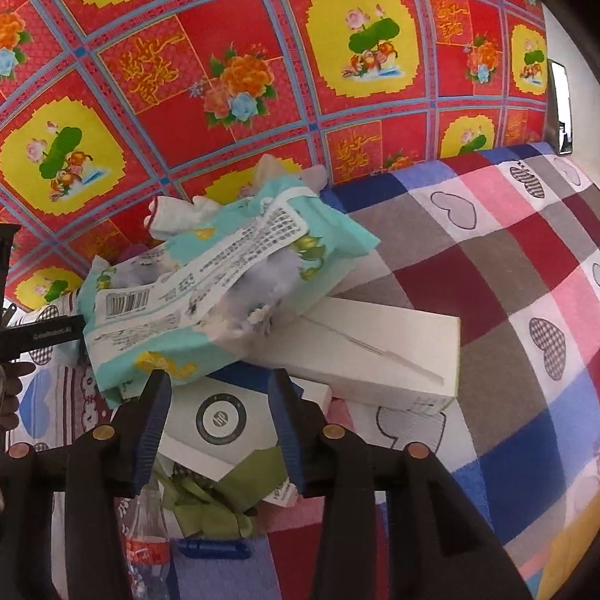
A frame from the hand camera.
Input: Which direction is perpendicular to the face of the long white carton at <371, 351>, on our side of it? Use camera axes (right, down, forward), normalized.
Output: x=-0.15, y=-0.51, z=-0.85
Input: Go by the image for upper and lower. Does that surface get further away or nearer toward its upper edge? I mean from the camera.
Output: Further away.
